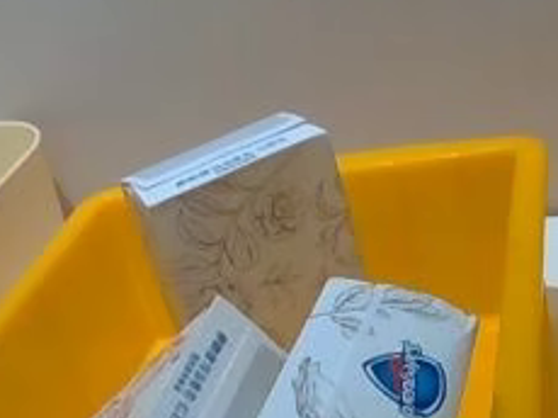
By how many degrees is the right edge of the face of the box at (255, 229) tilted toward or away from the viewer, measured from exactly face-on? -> 22° away.
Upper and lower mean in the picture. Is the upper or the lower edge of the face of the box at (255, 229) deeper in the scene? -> Lower.
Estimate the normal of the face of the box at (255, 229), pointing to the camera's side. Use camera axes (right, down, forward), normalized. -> x=0.39, y=0.24, z=-0.89
